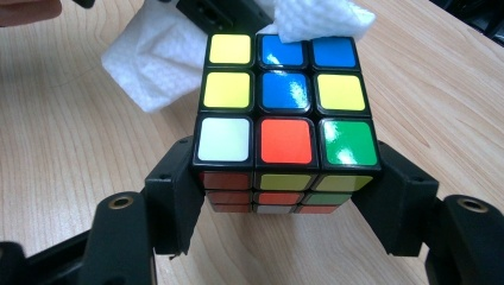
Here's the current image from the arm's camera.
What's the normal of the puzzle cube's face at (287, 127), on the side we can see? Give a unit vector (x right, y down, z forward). (0.02, -0.36, -0.93)
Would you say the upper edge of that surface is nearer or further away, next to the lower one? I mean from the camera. Further away.
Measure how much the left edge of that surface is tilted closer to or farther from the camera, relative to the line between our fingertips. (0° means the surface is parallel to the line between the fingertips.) Closer by 1°.
